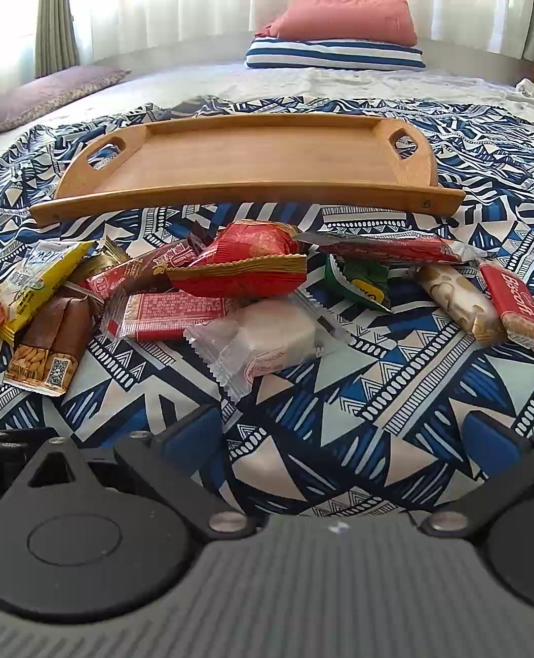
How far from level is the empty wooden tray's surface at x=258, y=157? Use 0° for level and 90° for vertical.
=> 1 degree
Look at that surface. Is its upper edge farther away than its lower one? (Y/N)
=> Y
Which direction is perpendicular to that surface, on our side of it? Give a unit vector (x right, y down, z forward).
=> [-0.08, -0.70, -0.71]
